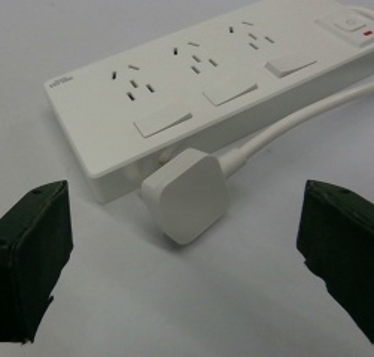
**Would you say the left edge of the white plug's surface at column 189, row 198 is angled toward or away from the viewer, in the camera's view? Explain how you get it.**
Normal (right, down, forward): [0.59, 0.31, -0.75]
Result: toward the viewer

